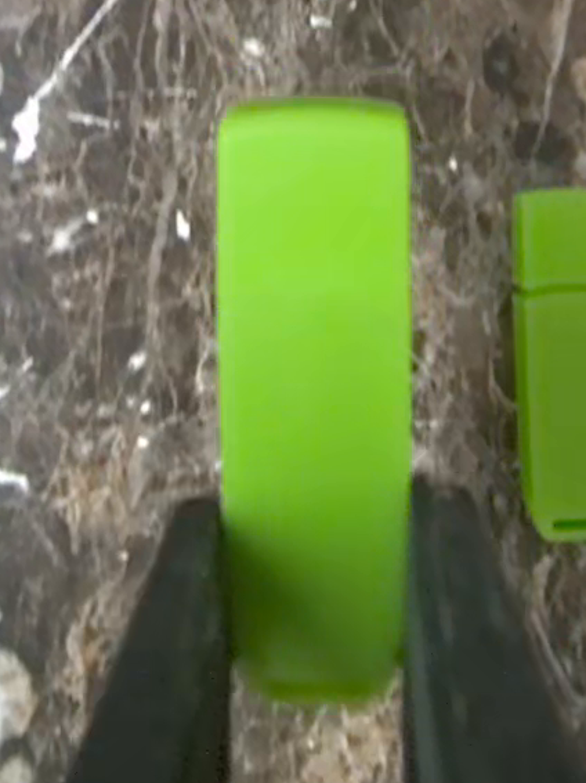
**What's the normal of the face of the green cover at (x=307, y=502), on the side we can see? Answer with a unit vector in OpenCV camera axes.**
[-0.08, 0.45, -0.89]

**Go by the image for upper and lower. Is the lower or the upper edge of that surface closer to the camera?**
The upper edge

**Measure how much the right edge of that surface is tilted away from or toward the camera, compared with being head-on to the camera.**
Toward the camera by 5 degrees

